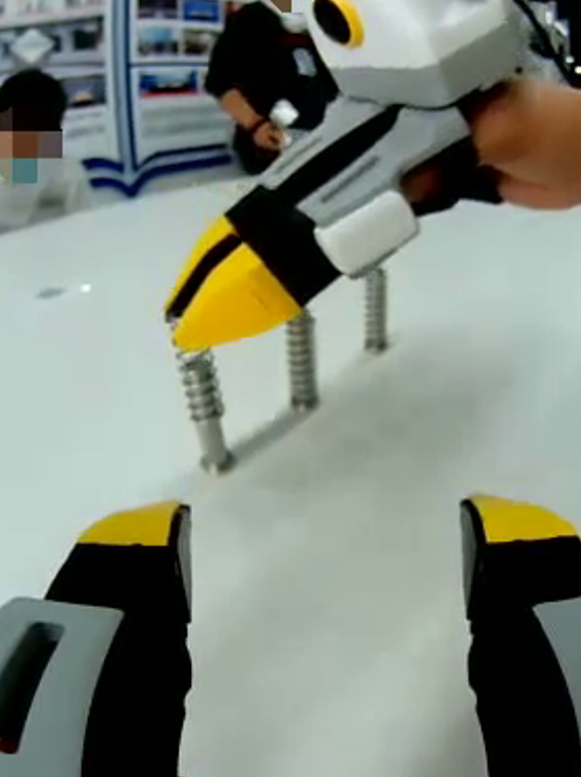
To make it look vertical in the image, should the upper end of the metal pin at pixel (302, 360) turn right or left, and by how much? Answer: Turn it 3 degrees right.
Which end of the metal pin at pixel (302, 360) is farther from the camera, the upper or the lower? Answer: Lower.
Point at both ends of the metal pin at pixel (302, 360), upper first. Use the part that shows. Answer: (299, 309) and (305, 411)
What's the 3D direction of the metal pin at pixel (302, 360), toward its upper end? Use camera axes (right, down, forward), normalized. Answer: [-0.06, -0.82, -0.56]
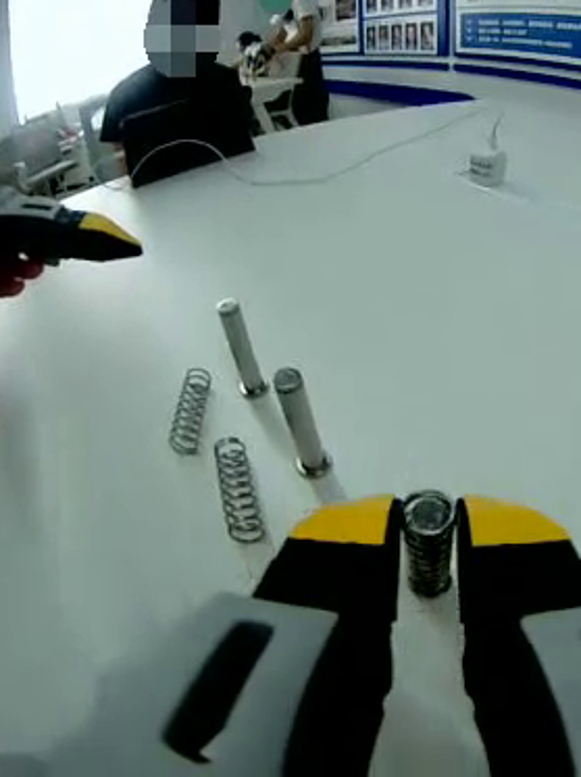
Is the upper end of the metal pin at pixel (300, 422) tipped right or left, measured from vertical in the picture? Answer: Left.
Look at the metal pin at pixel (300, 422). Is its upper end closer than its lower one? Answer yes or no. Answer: Yes.
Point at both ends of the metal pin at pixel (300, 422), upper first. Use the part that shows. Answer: (284, 368) and (318, 476)
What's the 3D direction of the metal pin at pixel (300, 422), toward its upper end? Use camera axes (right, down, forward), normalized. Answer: [-0.19, -0.70, -0.69]
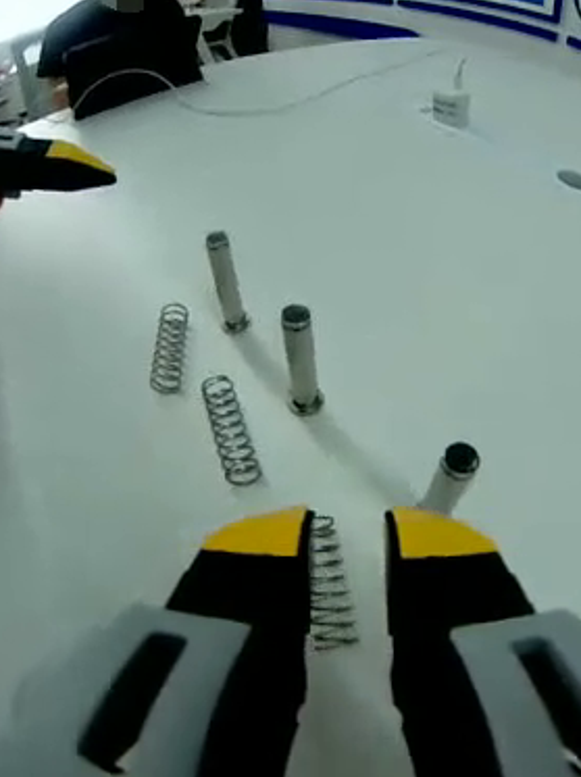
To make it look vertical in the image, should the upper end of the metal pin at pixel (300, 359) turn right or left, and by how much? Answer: Turn it 7 degrees right.
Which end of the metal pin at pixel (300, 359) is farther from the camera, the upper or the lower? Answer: Lower.
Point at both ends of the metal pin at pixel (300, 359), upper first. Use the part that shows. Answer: (294, 304) and (307, 413)
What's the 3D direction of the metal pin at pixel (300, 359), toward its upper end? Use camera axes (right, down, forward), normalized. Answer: [-0.09, -0.58, -0.81]
